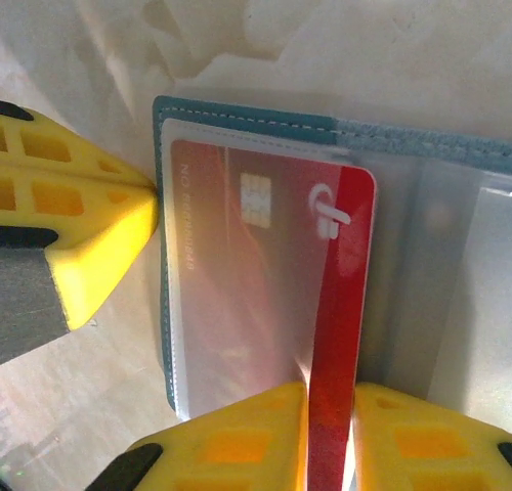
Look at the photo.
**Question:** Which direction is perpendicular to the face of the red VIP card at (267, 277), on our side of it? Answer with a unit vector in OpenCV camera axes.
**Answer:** [-0.69, 0.24, -0.68]

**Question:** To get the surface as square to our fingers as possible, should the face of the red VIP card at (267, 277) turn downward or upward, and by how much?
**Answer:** Turn it downward by 8 deg

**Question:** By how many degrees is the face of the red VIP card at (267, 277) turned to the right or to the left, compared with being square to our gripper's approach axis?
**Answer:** To the left by 35 deg

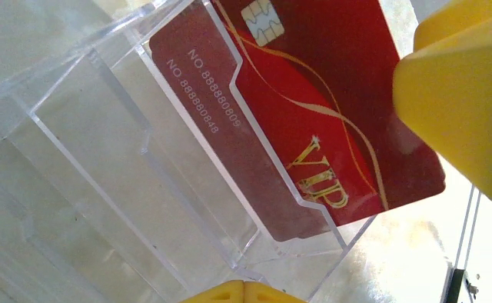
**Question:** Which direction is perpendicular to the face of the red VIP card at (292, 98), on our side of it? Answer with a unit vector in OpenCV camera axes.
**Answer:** [-0.30, 0.48, -0.82]

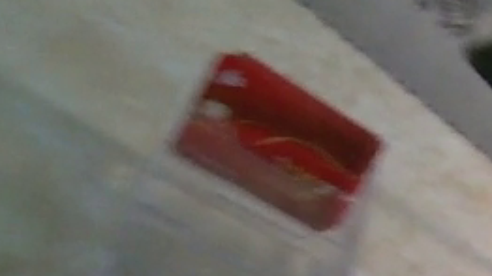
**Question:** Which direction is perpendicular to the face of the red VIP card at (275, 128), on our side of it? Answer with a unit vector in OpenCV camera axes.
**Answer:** [0.20, -0.06, -0.98]

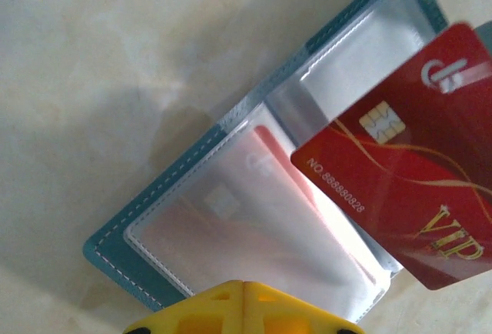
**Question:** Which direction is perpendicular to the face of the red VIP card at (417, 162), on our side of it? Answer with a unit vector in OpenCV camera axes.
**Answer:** [-0.20, 0.53, -0.83]

